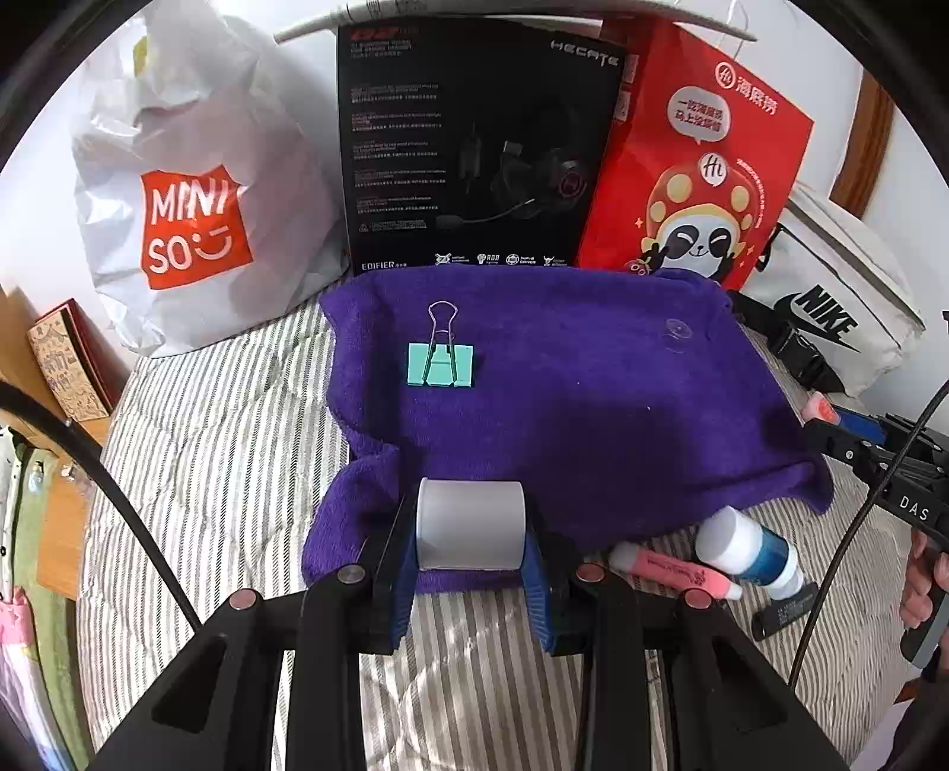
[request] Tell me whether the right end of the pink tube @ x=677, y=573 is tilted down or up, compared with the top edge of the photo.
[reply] down
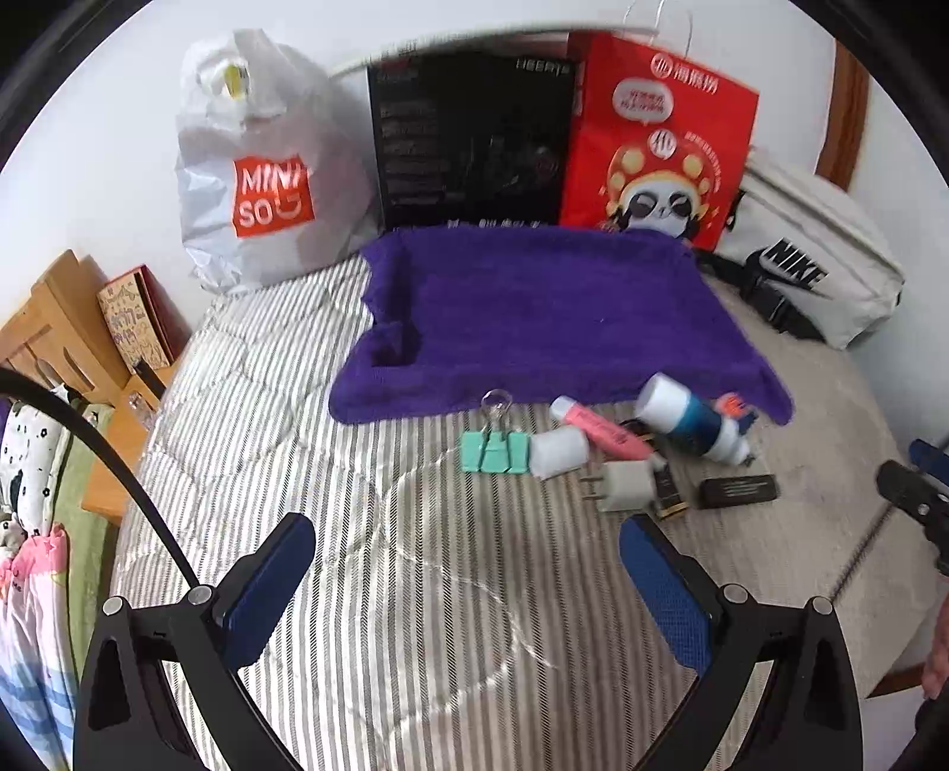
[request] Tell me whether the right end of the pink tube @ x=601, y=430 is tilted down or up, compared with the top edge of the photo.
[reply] down
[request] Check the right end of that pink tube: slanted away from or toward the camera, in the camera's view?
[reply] toward the camera
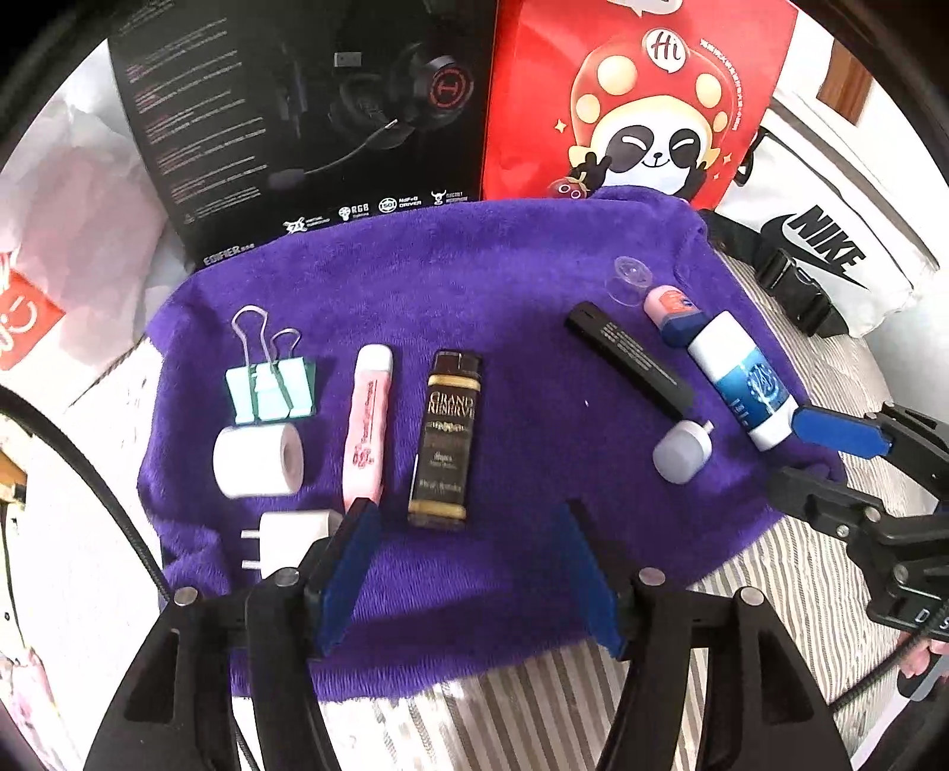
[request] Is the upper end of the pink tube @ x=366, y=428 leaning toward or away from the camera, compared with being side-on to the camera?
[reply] away from the camera
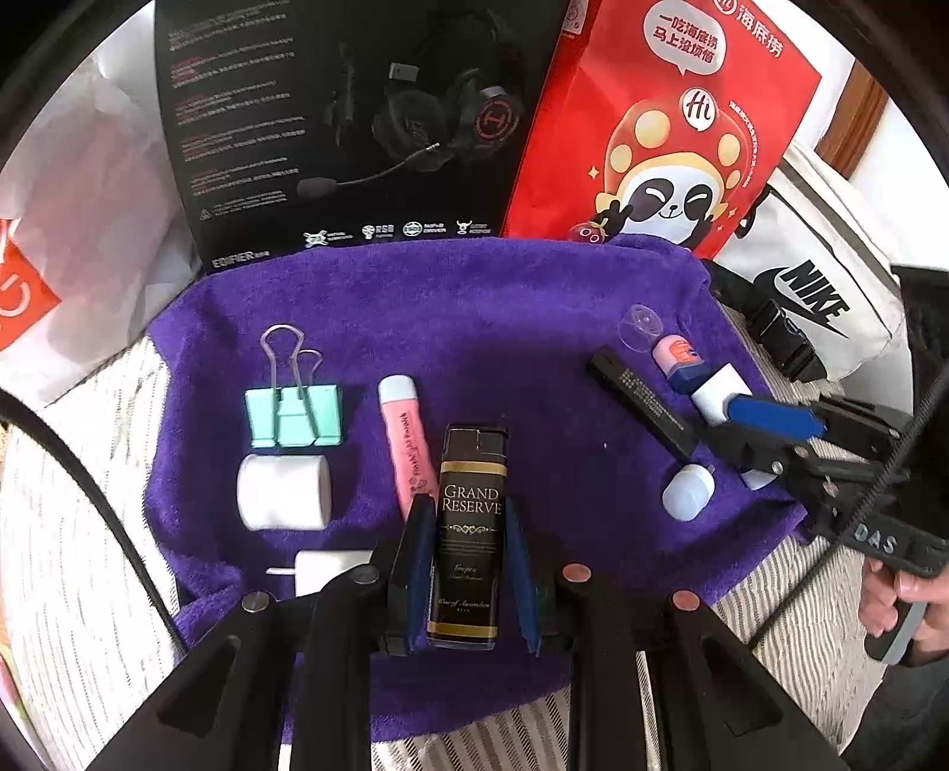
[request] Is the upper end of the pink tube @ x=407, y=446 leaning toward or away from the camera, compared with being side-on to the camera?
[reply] away from the camera
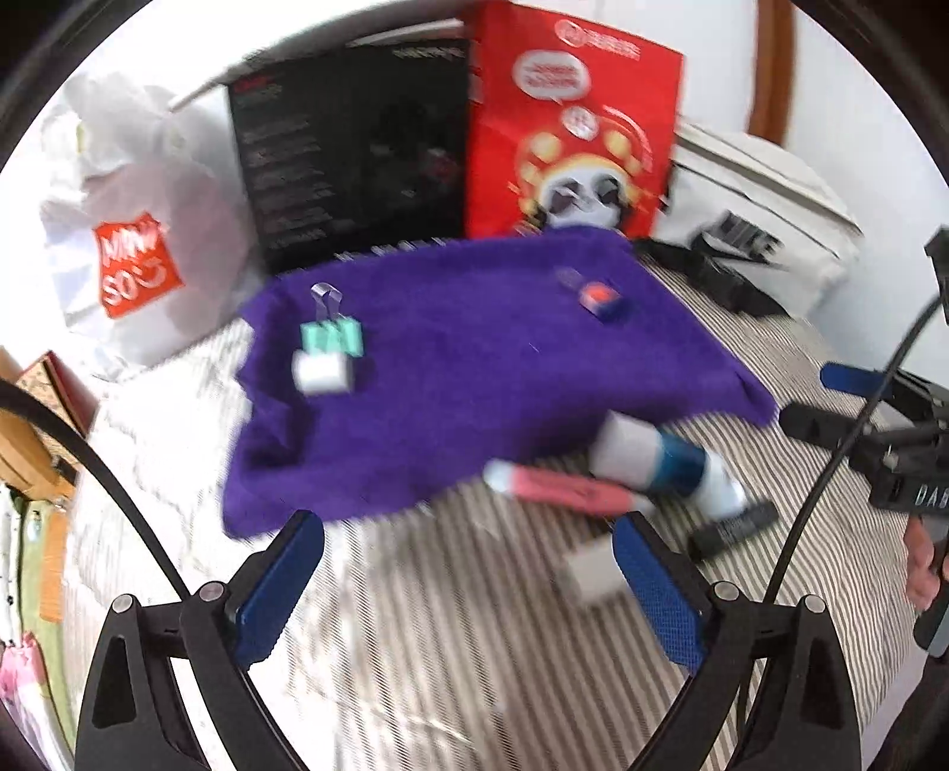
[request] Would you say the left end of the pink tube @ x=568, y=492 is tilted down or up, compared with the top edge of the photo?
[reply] up
